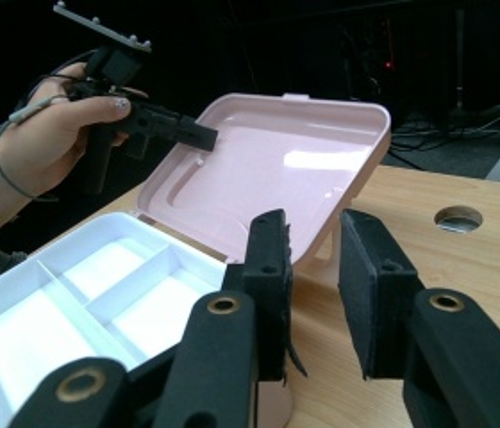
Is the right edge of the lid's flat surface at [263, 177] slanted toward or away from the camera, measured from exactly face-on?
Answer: toward
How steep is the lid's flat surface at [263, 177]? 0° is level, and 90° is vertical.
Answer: 17°
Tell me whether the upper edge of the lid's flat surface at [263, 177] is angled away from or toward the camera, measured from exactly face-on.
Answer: away
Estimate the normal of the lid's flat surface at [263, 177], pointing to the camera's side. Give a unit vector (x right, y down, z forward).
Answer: (-0.43, -0.57, -0.70)
